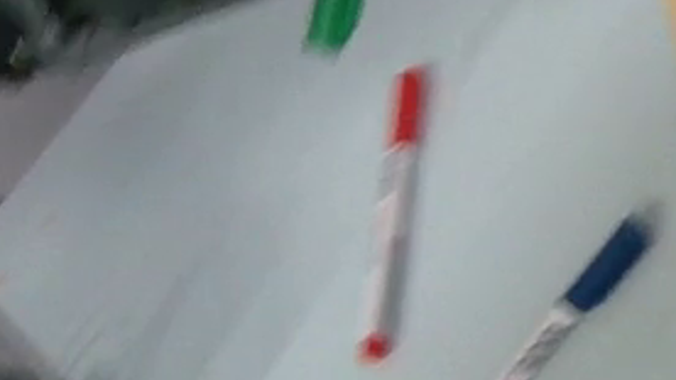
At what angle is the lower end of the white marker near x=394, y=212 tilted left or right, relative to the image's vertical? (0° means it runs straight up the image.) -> 7° left
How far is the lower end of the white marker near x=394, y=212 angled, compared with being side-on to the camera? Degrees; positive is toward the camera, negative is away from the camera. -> 28
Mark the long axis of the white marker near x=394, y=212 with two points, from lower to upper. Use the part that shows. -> x=377, y=362 and x=411, y=65
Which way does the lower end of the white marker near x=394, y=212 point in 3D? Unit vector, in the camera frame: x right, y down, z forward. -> [-0.11, 0.87, -0.48]
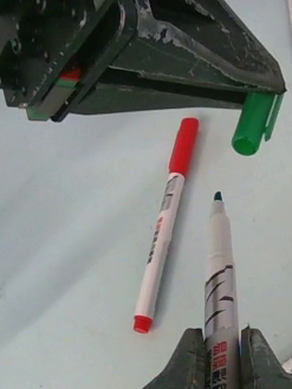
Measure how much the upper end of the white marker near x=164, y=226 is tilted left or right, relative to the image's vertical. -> 14° right
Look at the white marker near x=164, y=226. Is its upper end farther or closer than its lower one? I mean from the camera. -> Farther
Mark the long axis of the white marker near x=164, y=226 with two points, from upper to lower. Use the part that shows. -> x=191, y=117 and x=139, y=332
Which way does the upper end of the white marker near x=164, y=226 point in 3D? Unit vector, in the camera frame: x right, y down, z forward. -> [0.23, -0.84, 0.49]
